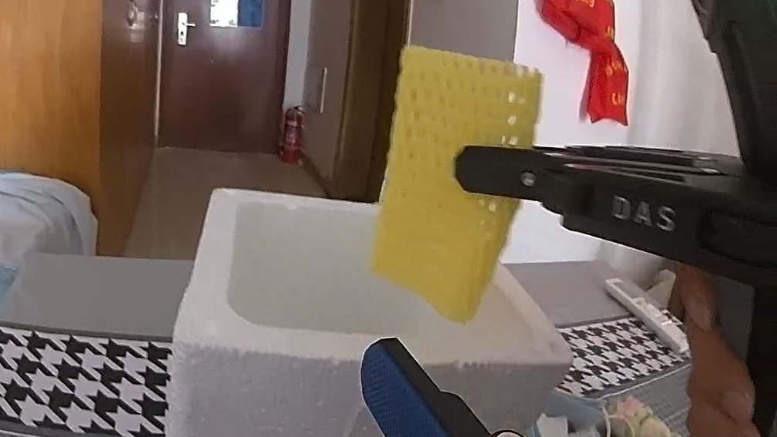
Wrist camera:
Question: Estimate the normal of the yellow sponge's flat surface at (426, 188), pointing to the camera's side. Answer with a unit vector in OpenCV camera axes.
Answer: x=-0.56, y=0.10, z=-0.82

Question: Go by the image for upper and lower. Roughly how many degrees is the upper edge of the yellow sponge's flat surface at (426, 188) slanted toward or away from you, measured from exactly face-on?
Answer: 4 degrees toward me

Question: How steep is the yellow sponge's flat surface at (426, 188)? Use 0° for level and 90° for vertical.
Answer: 86 degrees

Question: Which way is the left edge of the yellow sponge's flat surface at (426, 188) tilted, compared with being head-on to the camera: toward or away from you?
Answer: Away from me

